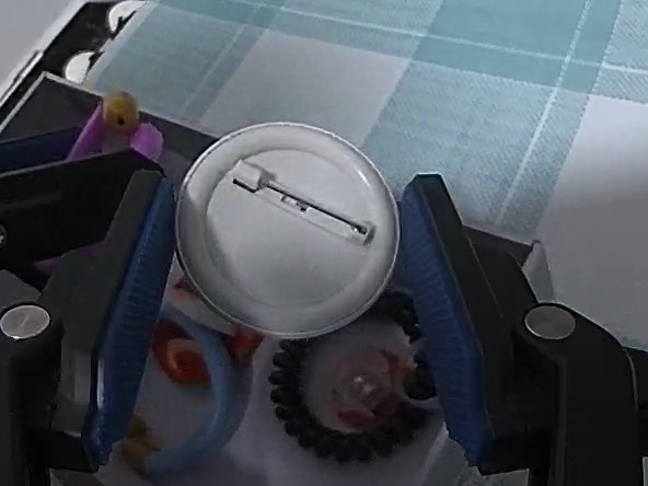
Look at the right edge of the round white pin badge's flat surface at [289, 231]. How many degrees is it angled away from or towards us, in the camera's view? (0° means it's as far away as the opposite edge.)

5° away.

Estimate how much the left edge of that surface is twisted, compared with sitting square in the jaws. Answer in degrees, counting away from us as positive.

-5

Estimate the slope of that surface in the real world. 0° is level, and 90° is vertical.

35°.

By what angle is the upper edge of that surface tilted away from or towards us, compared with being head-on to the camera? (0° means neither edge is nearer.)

11° away.

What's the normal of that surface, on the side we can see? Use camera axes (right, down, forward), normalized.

x=0.14, y=-0.17, z=-0.98

